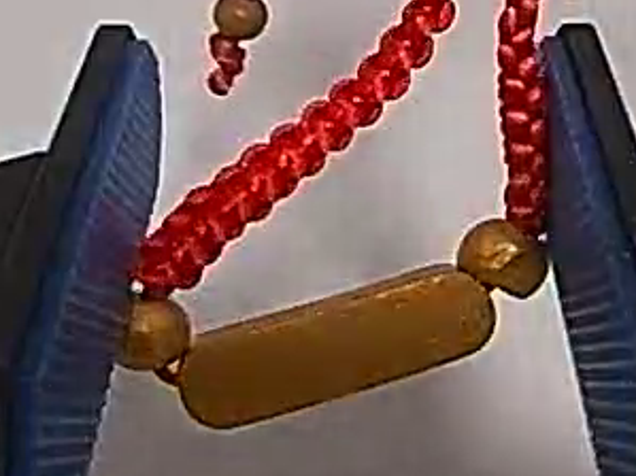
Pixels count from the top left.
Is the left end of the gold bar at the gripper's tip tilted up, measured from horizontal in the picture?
No.
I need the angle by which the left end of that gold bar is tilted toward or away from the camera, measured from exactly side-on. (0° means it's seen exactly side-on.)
Toward by 3°.
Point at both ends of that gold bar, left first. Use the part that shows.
x=178, y=395 and x=491, y=298
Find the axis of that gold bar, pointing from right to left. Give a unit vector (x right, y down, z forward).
x=-0.95, y=0.30, z=-0.06
